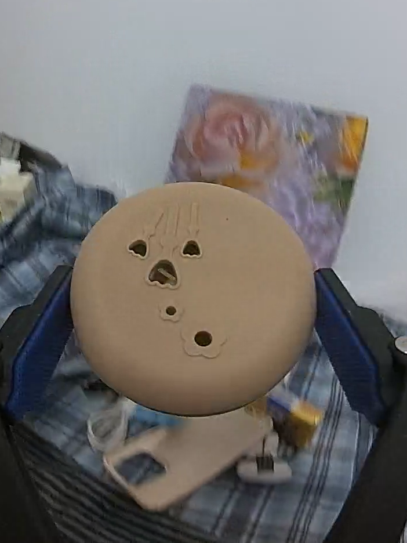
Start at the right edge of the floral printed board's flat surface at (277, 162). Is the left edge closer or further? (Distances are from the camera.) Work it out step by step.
Normal (right, down, forward): (-0.40, 0.16, -0.90)
Result: further
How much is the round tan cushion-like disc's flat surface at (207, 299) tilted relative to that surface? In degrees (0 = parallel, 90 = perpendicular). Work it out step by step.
Normal (right, down, forward): (0.06, -0.41, -0.91)
Other normal: (-0.40, 0.16, -0.90)
Result: 43 degrees
